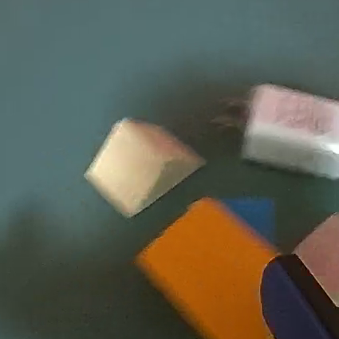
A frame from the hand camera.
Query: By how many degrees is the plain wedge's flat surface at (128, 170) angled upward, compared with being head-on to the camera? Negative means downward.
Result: 6
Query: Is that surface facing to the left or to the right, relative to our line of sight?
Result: Left
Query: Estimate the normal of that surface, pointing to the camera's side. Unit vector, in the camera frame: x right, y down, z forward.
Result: (-0.51, -0.08, -0.86)
